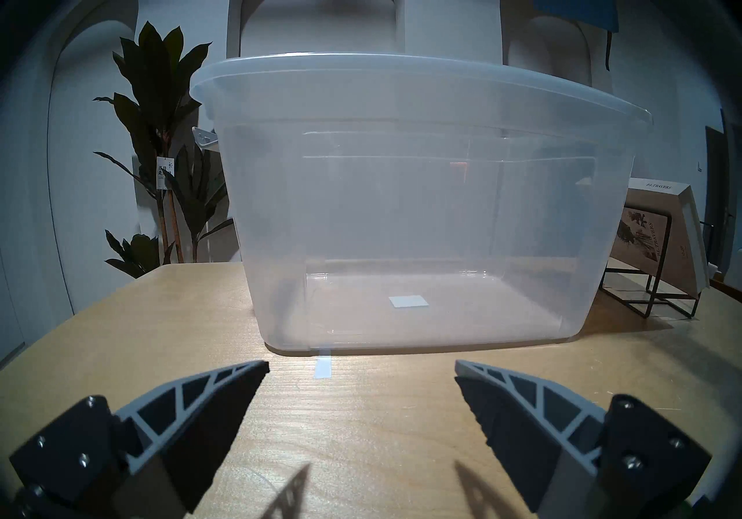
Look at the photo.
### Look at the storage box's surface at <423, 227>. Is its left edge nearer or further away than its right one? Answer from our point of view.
Nearer.

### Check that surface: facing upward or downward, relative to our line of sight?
Downward.

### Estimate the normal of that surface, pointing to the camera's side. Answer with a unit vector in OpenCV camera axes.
[0.10, 0.35, -0.93]

